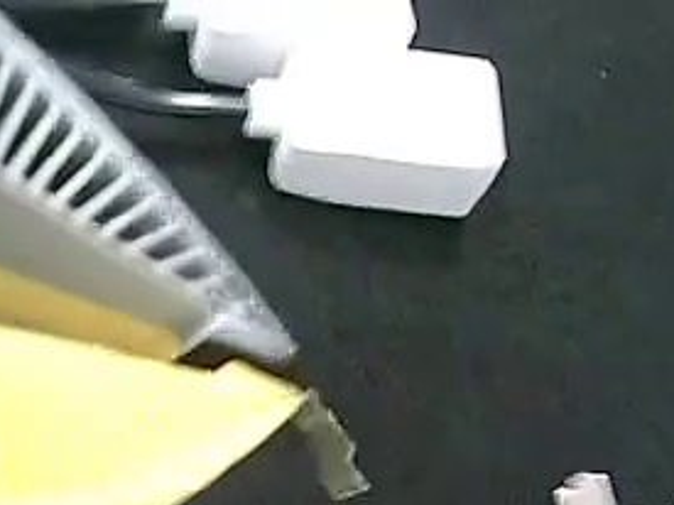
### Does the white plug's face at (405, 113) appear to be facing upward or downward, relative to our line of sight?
up

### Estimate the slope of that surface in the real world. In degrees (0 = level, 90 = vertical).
7°

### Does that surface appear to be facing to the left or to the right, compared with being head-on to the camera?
right

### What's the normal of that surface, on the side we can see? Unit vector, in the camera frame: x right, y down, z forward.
(0.27, -0.45, -0.85)

